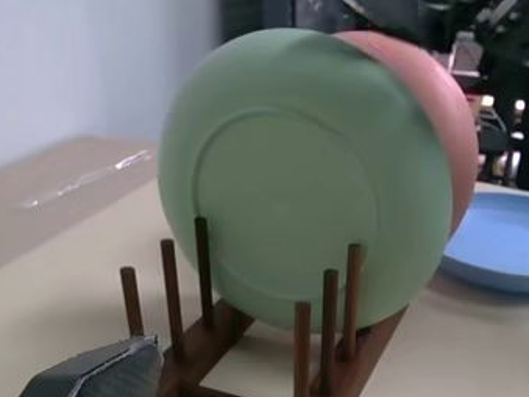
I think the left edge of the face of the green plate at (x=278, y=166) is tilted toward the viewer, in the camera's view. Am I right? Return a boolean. False
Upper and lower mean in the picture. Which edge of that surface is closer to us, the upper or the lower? Upper.
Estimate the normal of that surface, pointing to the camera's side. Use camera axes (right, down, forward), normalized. [-0.44, 0.34, -0.83]
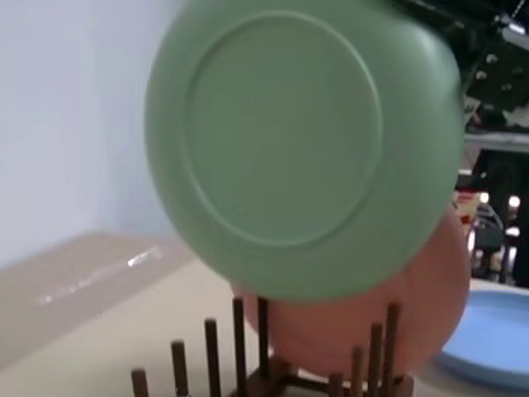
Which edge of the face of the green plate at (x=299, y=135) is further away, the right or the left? Left.
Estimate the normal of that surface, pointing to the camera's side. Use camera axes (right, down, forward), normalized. [-0.33, 0.14, -0.93]
